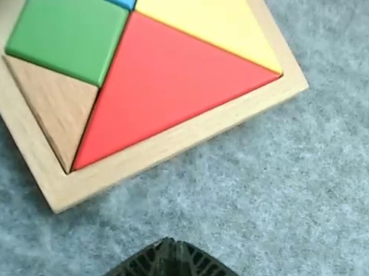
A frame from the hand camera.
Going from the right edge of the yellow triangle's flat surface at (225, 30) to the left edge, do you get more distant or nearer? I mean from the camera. nearer
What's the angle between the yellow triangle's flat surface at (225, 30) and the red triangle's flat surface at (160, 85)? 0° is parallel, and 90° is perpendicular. 1°
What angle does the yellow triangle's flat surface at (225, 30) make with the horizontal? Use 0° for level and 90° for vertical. 1°
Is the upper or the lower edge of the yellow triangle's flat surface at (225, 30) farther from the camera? the upper edge
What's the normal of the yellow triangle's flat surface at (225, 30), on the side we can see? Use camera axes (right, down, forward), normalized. x=0.25, y=-0.27, z=-0.93
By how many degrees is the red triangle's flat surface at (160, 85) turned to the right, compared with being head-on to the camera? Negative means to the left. 11
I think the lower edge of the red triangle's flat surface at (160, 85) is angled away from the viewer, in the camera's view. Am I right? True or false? false
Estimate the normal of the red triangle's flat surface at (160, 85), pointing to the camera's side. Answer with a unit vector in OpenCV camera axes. x=0.24, y=-0.26, z=-0.94
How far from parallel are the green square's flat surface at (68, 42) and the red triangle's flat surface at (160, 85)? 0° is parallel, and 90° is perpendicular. 1°
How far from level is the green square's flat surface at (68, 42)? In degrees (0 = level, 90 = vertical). 1°
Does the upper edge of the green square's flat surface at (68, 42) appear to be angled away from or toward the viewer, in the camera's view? away from the viewer
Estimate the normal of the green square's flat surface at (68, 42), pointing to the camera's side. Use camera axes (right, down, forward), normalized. x=0.22, y=-0.26, z=-0.94
